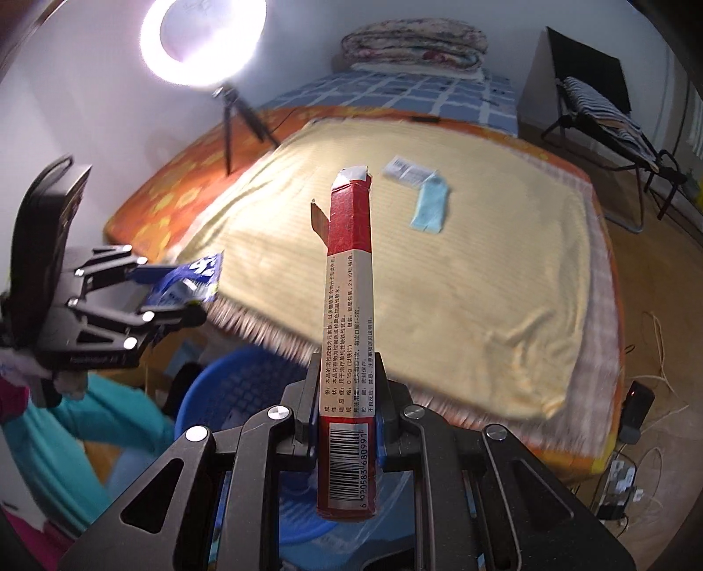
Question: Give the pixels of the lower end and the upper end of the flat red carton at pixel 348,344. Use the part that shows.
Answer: 343,520 and 351,165

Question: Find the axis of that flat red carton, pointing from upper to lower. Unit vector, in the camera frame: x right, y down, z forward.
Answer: [-0.01, 0.90, -0.43]

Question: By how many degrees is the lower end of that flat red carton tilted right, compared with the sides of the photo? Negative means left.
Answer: -1

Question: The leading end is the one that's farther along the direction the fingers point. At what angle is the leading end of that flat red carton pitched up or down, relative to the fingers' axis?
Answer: up by 51 degrees

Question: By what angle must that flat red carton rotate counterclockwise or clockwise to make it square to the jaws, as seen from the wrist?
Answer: turn it counterclockwise by 2 degrees

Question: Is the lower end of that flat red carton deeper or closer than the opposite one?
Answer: closer

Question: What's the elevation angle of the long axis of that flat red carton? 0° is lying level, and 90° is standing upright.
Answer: 8 degrees

